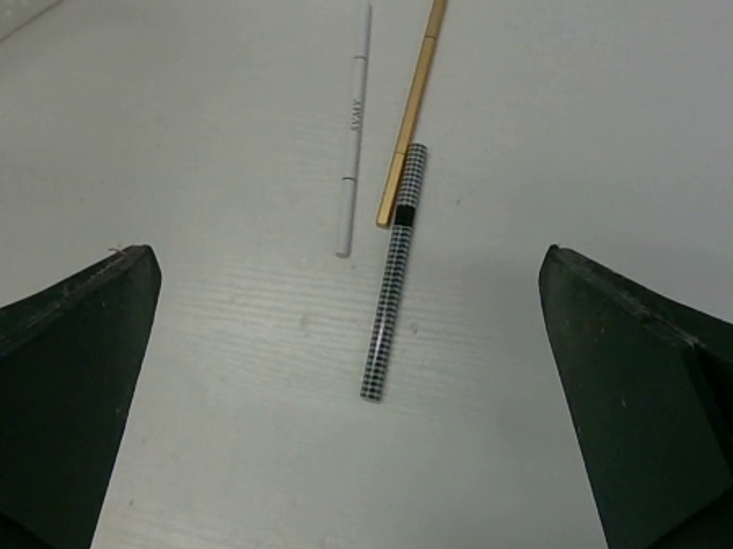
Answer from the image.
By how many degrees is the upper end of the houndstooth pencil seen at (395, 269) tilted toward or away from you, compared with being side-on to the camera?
Away from me by 14 degrees
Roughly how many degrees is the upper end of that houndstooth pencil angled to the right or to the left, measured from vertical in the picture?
To the right by 10 degrees
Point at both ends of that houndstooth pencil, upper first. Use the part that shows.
(417, 144) and (371, 400)
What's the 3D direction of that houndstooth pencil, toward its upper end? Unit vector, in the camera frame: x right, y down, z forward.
(0.19, -0.96, 0.22)
